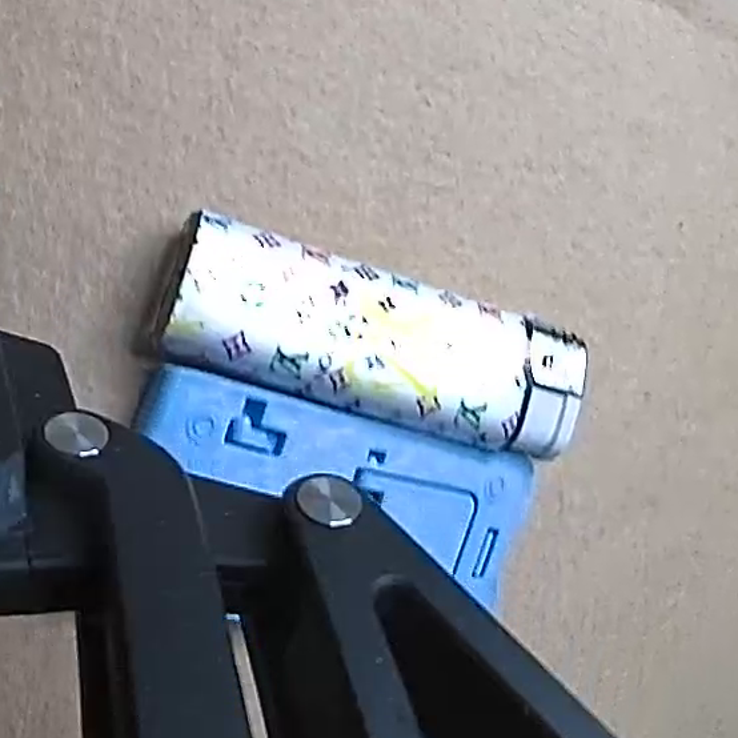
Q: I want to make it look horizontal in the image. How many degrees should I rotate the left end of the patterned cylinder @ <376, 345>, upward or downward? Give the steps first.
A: Ends: left <166, 276>; right <583, 405>
Result: turn it 17° downward
